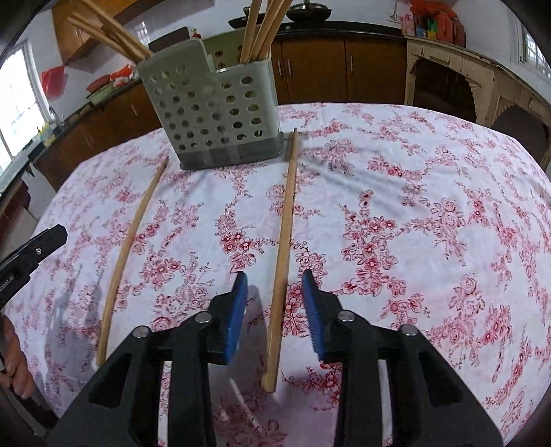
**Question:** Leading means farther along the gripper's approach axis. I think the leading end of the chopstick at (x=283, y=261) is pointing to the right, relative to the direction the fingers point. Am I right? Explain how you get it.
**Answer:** Ends: upper (x=295, y=128); lower (x=267, y=392)
Axis, lower to upper (right, down, forward): (0.11, -0.78, 0.62)
Fingers: (0.00, -0.26, 0.97)
Result: Yes.

